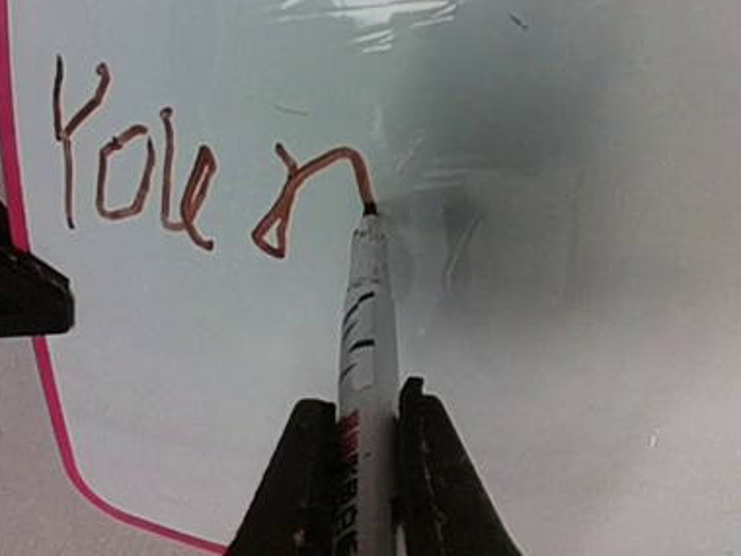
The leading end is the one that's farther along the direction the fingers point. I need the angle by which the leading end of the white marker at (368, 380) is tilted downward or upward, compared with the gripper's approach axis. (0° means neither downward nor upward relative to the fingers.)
17° downward
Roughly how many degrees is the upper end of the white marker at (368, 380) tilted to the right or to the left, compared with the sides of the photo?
1° to the right
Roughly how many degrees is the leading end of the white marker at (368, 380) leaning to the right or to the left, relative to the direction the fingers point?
1° to the right
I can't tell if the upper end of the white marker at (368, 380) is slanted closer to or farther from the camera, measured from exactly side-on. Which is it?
farther from the camera
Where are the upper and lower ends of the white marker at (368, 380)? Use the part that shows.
(371, 205) and (365, 555)
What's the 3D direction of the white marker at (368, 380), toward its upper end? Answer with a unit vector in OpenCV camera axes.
x=0.01, y=-0.43, z=0.90
